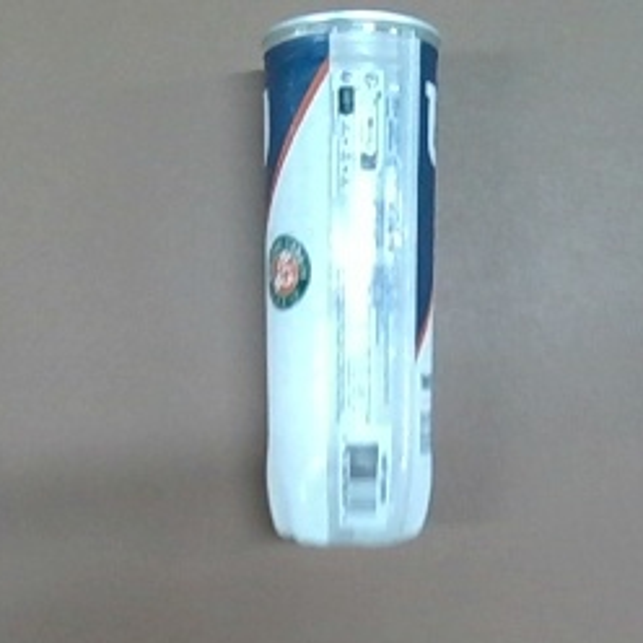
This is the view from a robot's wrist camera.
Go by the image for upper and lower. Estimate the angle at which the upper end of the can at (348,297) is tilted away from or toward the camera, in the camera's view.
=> 0 degrees
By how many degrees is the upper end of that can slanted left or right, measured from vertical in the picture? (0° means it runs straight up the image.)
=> Right by 1 degree
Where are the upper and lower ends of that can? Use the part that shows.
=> (352,11) and (344,545)
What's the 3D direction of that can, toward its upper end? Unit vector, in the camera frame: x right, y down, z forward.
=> [0.01, -1.00, -0.02]
